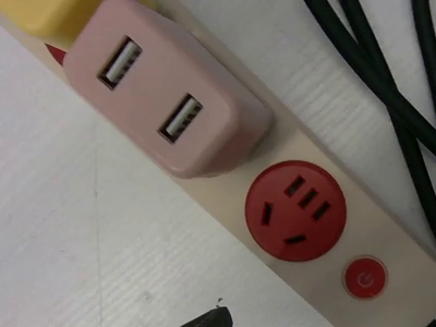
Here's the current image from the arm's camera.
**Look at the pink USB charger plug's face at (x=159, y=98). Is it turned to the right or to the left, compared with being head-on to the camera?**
left

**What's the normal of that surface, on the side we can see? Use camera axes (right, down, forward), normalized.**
[-0.29, 0.06, -0.95]

